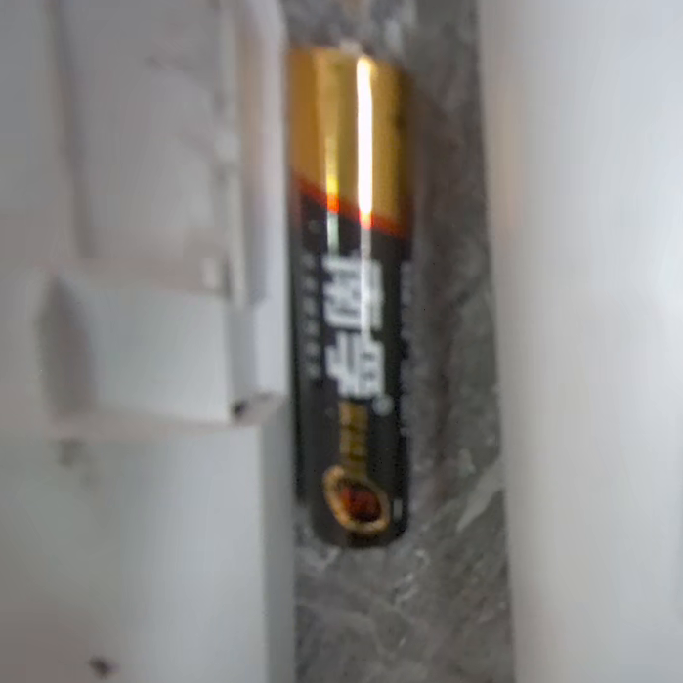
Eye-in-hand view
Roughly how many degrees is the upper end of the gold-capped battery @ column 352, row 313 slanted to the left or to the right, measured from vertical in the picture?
0°

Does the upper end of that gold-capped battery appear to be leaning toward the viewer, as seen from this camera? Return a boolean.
true

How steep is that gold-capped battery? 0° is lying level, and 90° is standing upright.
2°

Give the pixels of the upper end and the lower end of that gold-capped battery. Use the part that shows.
column 350, row 48 and column 353, row 545

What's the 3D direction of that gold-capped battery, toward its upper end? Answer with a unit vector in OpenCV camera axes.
x=0.03, y=-0.98, z=-0.21

